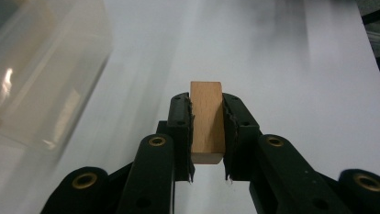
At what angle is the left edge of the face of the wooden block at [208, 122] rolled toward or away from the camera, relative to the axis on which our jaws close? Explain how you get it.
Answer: Normal (right, down, forward): (-0.01, -0.50, -0.86)
Line between the fingertips: (1.00, 0.00, 0.02)
Result: 2° away
